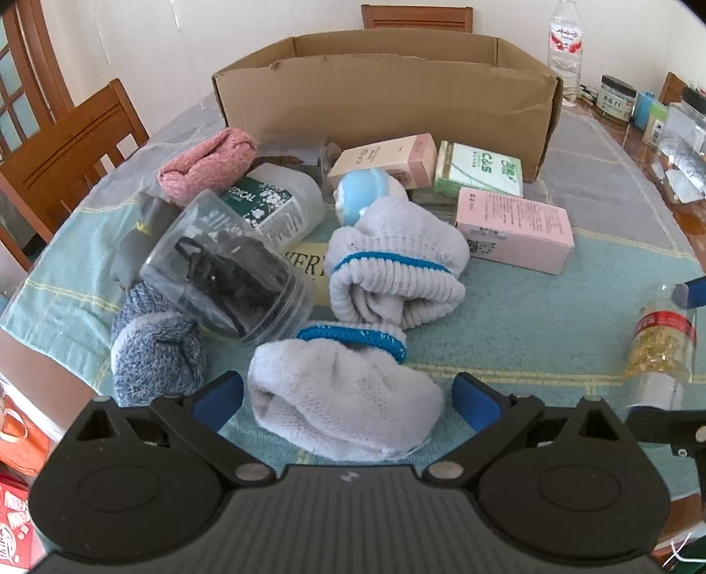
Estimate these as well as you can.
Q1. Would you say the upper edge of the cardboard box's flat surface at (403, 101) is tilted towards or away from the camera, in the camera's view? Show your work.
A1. Normal (right, down, forward): [-0.18, 0.79, -0.58]
Result: towards

